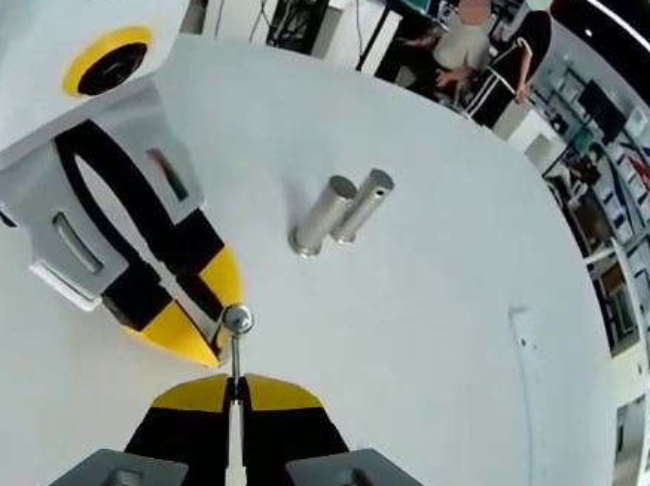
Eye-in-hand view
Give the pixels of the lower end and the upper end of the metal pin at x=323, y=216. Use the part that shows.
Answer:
x=296, y=253 and x=349, y=180
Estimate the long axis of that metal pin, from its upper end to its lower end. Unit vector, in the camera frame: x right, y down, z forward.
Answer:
x=-0.45, y=0.53, z=0.72
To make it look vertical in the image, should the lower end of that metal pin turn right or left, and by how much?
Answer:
turn it right by 36°
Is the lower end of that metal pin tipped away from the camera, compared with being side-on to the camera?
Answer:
yes
